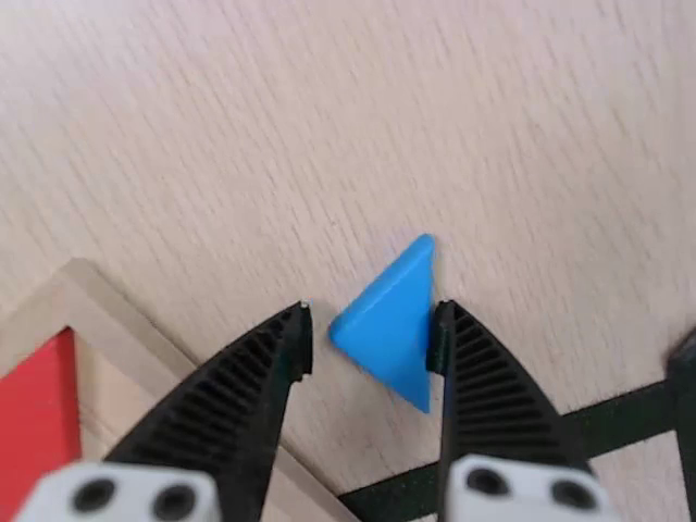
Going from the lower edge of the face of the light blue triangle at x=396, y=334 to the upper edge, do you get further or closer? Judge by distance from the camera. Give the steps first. Normal (right, down, forward): x=0.17, y=0.34, z=-0.92
Result: closer
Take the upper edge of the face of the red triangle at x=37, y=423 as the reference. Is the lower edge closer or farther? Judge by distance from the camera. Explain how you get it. Normal (right, down, forward): x=0.08, y=0.34, z=-0.94
Result: farther
